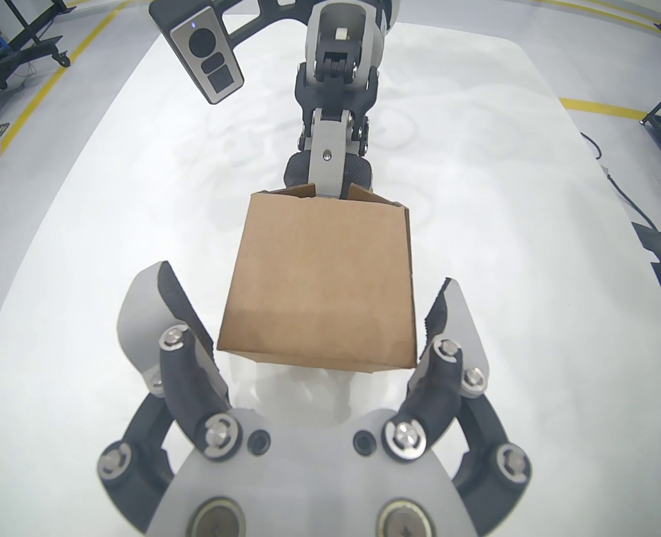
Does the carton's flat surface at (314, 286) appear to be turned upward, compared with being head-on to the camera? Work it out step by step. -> Normal (right, down, forward): x=0.05, y=-0.36, z=-0.93
Result: Yes
